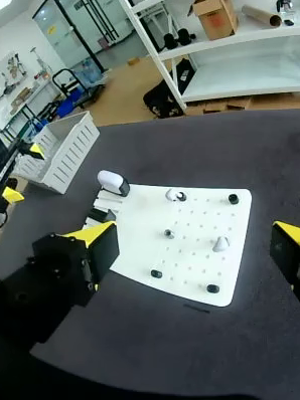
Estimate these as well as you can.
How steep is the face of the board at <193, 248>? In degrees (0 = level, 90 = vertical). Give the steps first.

Normal (right, down, forward): [-0.52, -0.47, -0.71]
Up: [-0.52, -0.48, -0.71]
Result: 0 degrees.

